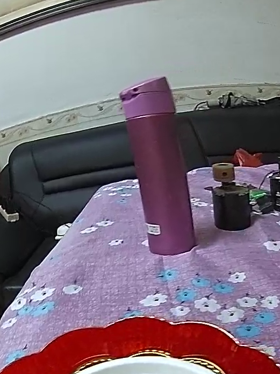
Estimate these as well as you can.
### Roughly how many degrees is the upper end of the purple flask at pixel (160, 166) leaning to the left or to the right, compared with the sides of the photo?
left by 9 degrees

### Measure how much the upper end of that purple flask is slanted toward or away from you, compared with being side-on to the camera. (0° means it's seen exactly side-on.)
toward by 4 degrees

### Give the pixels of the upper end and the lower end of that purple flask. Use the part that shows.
(143, 79) and (172, 254)

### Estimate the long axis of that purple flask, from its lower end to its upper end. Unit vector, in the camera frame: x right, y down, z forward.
[-0.15, -0.98, -0.11]

